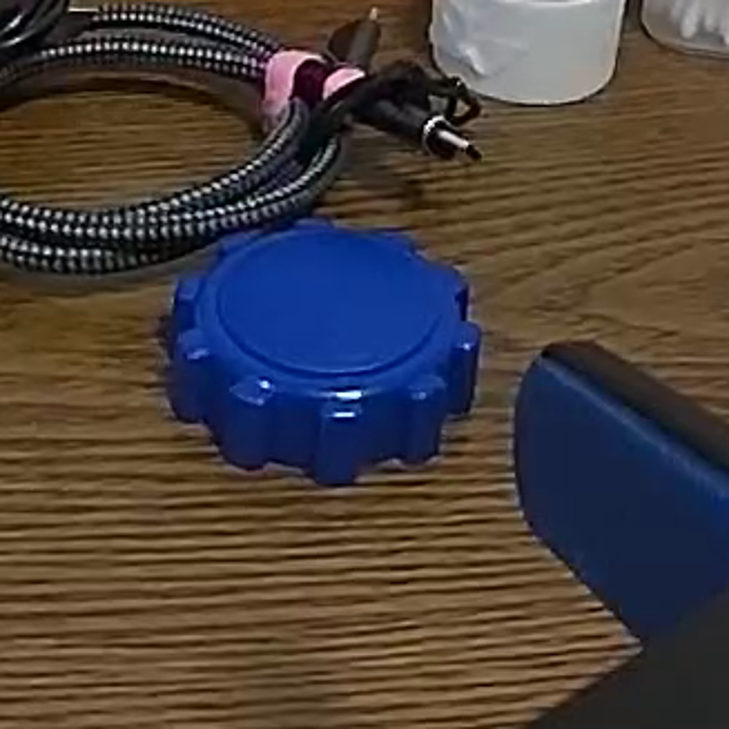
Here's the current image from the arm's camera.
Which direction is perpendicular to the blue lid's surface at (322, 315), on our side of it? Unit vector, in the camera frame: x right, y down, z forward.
(0.05, -0.74, -0.67)
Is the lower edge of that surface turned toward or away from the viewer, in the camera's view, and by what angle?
toward the viewer by 50 degrees
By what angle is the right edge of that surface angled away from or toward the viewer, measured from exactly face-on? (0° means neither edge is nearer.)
away from the viewer by 3 degrees
